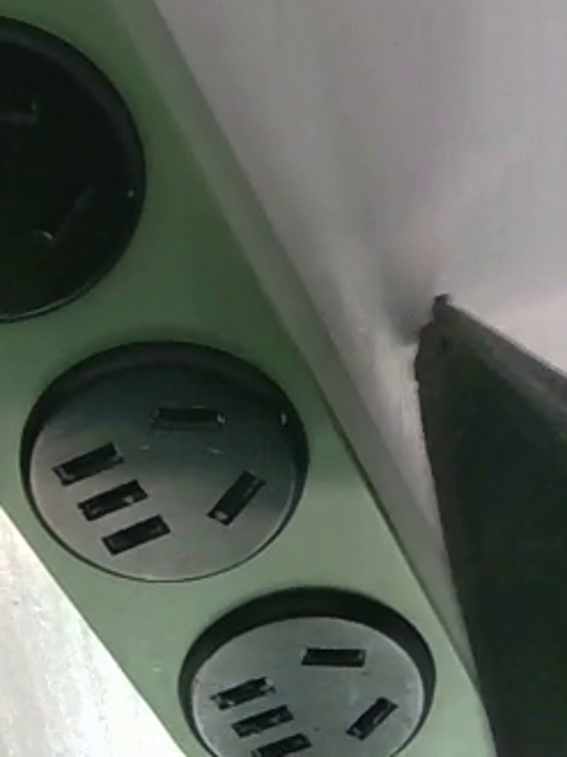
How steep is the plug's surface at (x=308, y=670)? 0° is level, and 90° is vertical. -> 2 degrees
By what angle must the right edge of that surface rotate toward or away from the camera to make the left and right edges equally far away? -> turn it toward the camera by 7 degrees
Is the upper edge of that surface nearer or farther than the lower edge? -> nearer
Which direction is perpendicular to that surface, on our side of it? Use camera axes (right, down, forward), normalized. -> [0.08, 0.58, -0.81]
